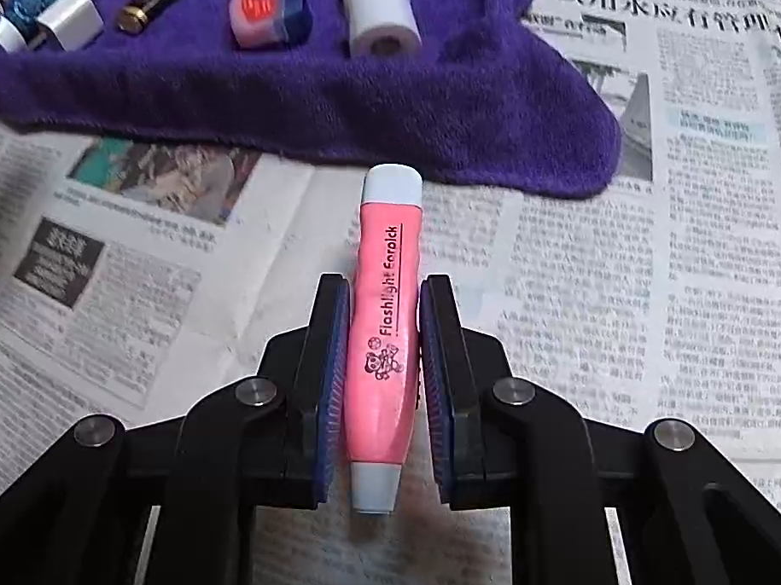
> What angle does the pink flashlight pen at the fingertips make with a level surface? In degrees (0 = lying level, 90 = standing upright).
2°
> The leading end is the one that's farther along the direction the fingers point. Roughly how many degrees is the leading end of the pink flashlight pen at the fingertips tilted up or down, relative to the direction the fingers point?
40° up
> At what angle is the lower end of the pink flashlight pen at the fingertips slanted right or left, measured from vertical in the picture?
4° left
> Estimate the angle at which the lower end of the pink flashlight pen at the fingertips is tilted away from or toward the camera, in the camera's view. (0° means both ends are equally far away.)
17° toward the camera
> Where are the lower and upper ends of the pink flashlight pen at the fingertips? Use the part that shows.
(372,513) and (394,164)
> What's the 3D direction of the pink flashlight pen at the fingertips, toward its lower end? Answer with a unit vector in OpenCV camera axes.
x=-0.06, y=0.94, z=-0.35
